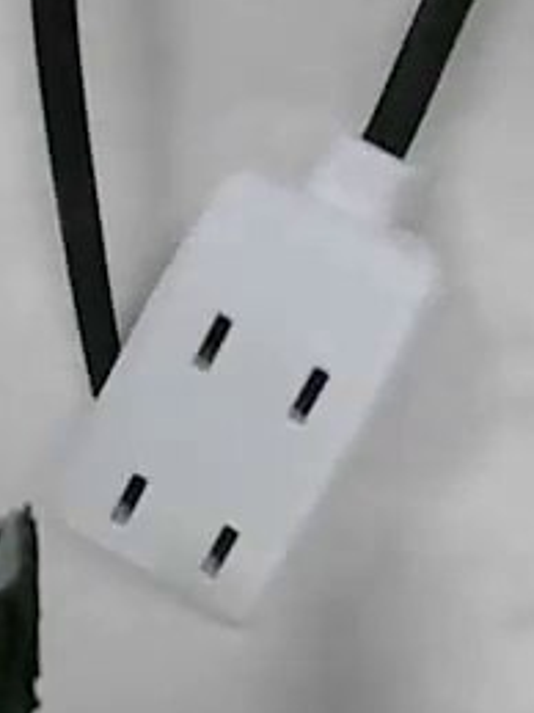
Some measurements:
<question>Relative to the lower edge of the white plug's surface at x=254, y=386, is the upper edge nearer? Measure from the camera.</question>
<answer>Yes.</answer>
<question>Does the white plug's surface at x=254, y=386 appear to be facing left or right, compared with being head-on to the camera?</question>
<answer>Left.</answer>
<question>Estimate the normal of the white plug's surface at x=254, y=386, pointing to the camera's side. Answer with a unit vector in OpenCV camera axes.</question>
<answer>x=-0.19, y=0.16, z=-0.97</answer>
